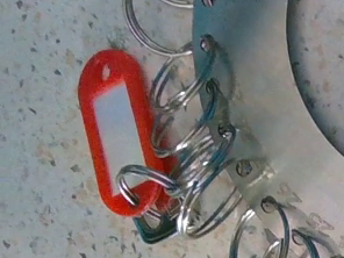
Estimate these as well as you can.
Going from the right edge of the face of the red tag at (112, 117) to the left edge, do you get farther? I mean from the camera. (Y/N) Y
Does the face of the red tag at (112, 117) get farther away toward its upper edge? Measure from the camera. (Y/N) Y
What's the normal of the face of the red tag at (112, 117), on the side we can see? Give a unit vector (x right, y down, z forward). x=-0.66, y=-0.11, z=-0.74
